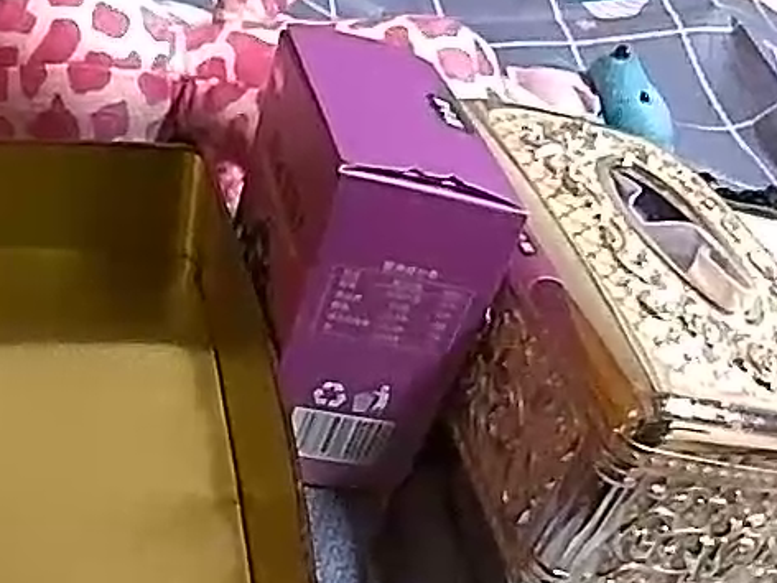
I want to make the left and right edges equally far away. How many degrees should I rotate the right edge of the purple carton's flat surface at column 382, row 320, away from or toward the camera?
turn it 14 degrees toward the camera
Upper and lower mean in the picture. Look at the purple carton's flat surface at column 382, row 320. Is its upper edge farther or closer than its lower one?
closer
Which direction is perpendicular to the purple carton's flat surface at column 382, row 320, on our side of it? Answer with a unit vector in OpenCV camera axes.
[0.20, 0.58, -0.79]
